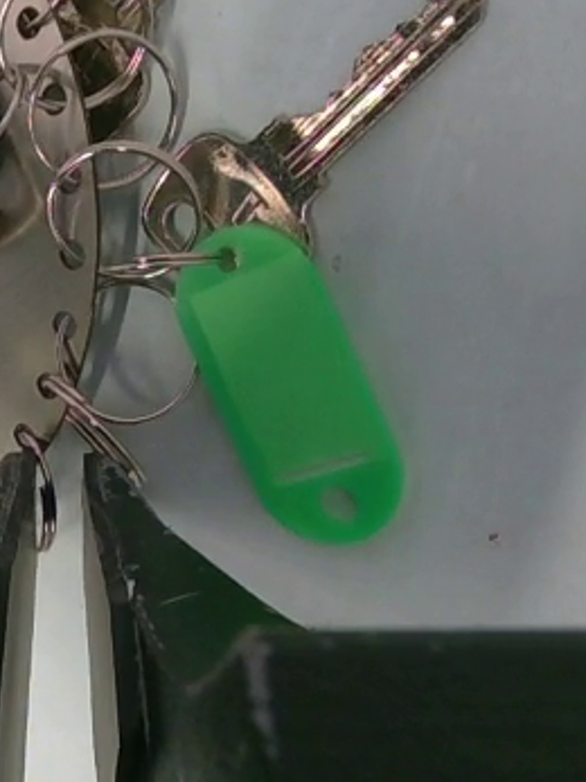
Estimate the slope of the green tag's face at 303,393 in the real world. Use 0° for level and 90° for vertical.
8 deg
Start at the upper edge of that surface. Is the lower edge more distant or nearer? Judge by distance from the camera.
more distant
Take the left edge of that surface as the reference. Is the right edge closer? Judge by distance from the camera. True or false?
true
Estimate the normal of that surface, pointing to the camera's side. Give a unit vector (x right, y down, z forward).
x=-0.18, y=0.25, z=-0.95
